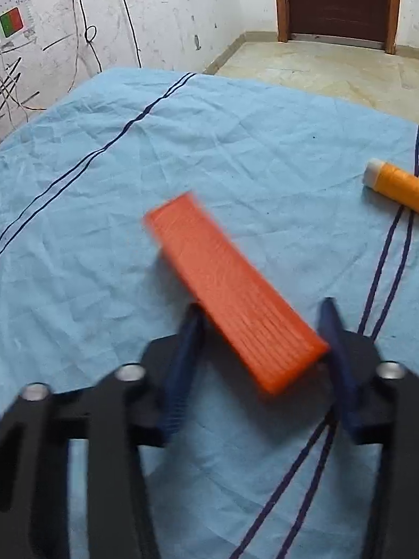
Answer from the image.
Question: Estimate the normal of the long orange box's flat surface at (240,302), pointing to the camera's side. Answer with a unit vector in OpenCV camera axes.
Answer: x=-0.17, y=-0.51, z=-0.84

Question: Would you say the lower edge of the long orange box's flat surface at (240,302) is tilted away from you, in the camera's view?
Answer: no

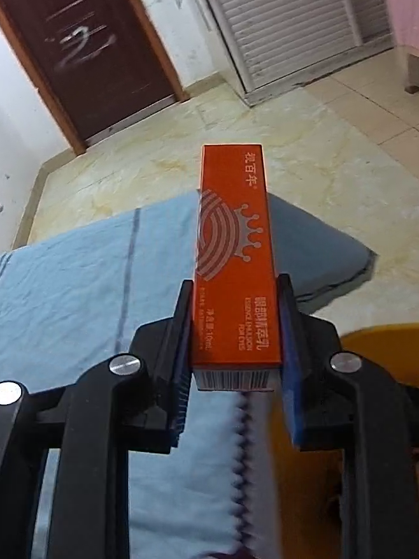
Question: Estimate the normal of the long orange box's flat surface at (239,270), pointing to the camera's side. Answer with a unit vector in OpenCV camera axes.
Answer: x=0.05, y=-0.54, z=-0.84

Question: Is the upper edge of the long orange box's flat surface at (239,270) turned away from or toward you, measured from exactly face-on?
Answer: away

